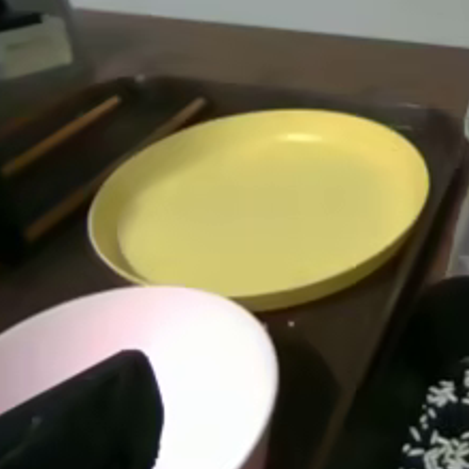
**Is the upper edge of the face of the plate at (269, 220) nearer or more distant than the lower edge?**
More distant

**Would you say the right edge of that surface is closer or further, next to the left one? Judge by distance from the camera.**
Closer

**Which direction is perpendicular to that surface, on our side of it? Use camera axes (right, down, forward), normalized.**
x=-0.17, y=-0.79, z=-0.59

